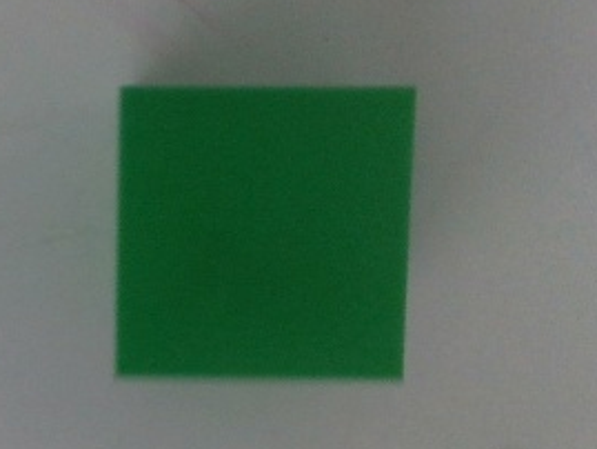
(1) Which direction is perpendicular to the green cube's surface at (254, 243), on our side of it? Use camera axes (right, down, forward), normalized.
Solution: (0.14, 0.07, -0.99)
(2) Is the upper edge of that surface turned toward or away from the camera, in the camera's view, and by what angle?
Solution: toward the camera by 5°
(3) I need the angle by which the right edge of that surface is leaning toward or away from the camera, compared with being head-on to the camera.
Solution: away from the camera by 5°
